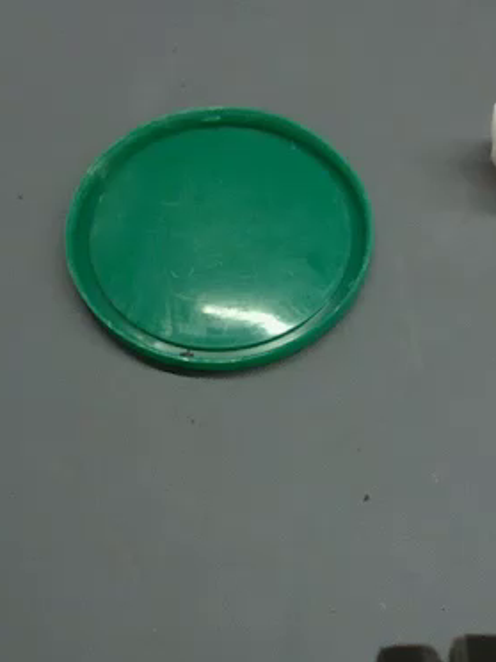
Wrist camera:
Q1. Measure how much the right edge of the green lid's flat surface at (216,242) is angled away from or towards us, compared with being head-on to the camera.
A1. 7 deg towards us

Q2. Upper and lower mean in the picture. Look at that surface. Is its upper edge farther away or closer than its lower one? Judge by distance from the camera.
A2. Farther away

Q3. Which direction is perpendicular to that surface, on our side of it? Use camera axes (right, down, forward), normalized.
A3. x=-0.08, y=-0.48, z=-0.87

